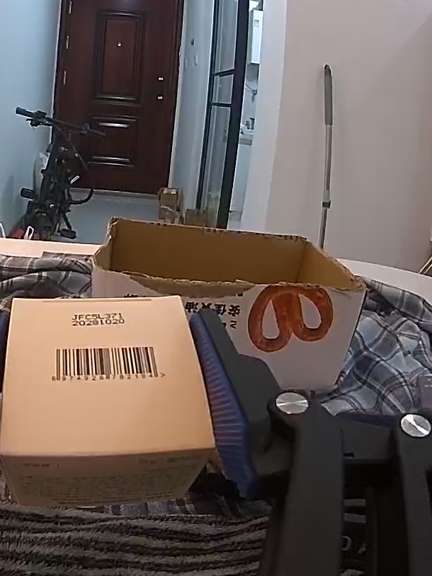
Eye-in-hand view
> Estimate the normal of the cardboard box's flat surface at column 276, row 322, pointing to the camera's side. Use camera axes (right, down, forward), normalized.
(0.13, 0.37, -0.92)
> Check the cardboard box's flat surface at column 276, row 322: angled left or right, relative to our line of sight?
right
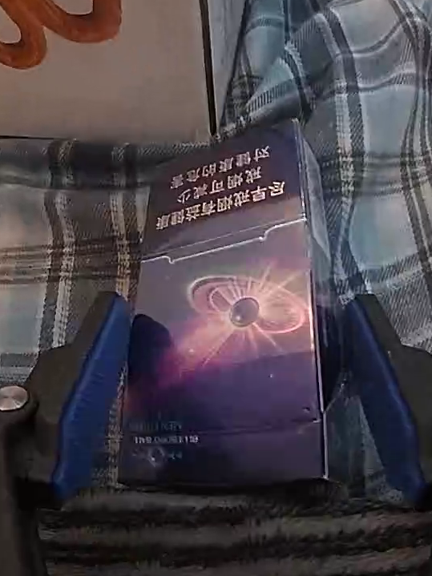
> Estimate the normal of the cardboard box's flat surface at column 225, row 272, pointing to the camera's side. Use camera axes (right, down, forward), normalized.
(-0.40, -0.47, -0.79)
